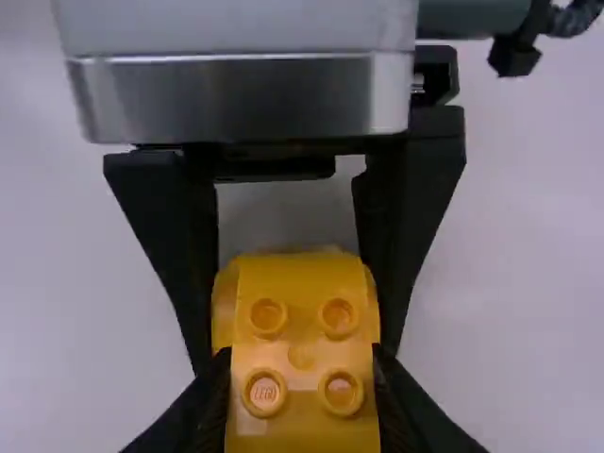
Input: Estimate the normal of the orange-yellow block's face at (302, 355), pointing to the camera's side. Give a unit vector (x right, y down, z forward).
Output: x=0.03, y=-0.47, z=-0.88
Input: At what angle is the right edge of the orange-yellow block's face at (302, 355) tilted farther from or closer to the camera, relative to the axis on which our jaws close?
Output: Farther by 2 degrees
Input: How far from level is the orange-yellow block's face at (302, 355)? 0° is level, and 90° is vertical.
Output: 4 degrees
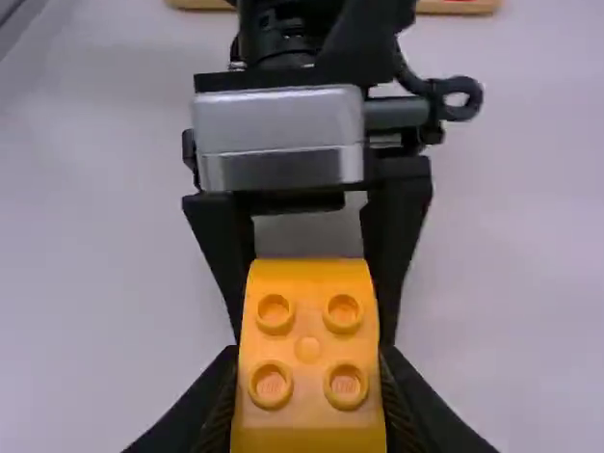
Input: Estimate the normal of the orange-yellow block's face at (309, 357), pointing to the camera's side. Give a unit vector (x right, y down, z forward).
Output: x=0.00, y=-0.56, z=-0.83
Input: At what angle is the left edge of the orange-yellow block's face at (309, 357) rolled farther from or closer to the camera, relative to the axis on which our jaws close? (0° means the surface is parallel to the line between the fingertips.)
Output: Closer by 2 degrees
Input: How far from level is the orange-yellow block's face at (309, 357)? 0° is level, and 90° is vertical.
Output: 3 degrees
